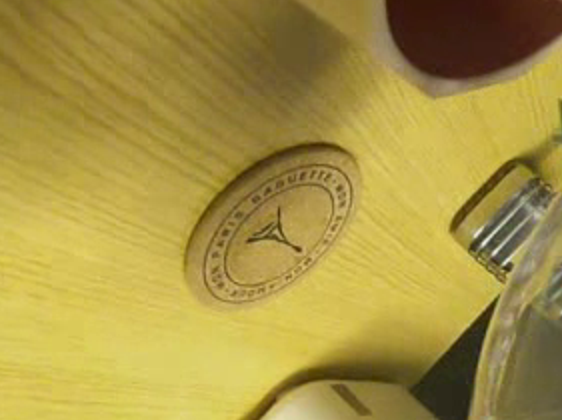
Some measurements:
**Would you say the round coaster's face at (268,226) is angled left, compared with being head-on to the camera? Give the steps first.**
Normal (right, down, forward): x=0.59, y=0.52, z=-0.61
Result: no

